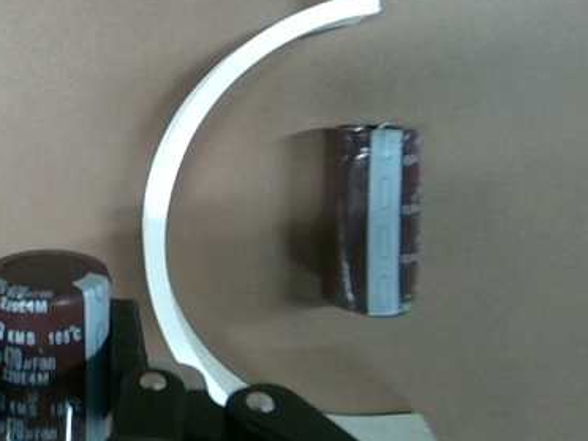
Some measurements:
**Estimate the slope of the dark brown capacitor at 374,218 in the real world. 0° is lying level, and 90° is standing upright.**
1°

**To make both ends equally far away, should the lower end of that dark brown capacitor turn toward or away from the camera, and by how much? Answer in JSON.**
{"turn": "toward", "degrees": 12}

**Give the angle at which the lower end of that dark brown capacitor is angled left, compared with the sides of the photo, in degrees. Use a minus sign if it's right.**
3

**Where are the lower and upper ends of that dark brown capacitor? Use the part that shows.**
369,315 and 378,125

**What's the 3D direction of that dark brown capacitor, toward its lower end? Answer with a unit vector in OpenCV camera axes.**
[-0.06, 0.97, 0.22]

